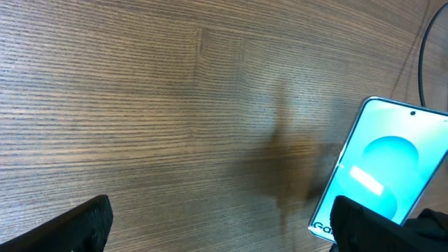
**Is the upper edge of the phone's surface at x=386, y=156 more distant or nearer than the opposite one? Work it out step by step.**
Normal (right, down, forward): x=-0.30, y=0.32, z=-0.90
Result: Nearer.

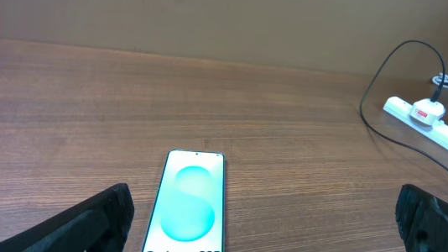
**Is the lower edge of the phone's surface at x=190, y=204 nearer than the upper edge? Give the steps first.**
Normal (right, down, forward): x=0.11, y=-0.80, z=-0.59
Result: Yes.

